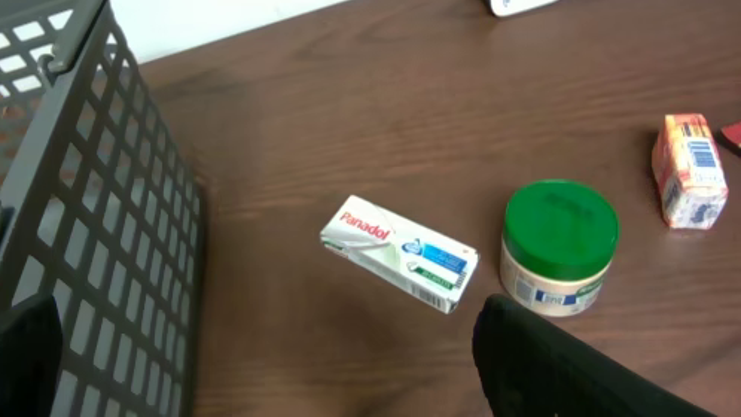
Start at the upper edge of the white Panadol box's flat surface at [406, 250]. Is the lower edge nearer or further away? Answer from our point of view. nearer
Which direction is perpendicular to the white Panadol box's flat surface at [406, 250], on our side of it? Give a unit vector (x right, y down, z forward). (-0.17, -0.58, -0.80)
